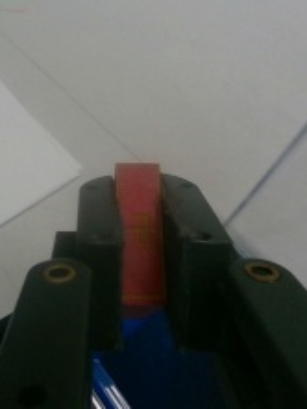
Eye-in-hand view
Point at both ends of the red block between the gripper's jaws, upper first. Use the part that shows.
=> column 140, row 162 and column 145, row 315
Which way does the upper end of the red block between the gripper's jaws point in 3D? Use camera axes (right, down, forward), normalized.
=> (-0.04, -0.89, 0.46)
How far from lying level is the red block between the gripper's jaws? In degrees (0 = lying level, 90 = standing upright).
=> 0 degrees
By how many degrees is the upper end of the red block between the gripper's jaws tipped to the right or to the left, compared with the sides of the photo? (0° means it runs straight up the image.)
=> 2 degrees left
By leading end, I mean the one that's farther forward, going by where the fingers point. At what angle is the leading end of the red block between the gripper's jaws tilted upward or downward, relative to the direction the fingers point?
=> 42 degrees up
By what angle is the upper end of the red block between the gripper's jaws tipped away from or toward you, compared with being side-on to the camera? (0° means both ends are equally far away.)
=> 24 degrees away
